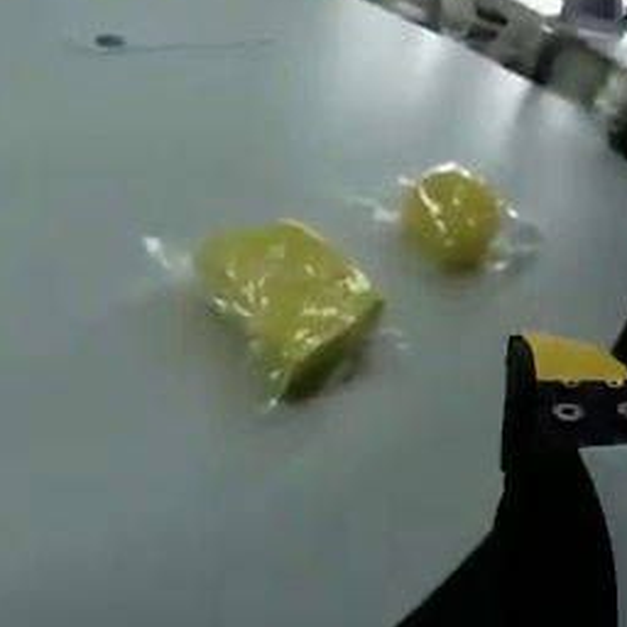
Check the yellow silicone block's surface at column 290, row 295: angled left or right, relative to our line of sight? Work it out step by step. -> Normal (right, down, forward): (0.31, -0.60, -0.74)
Result: Right
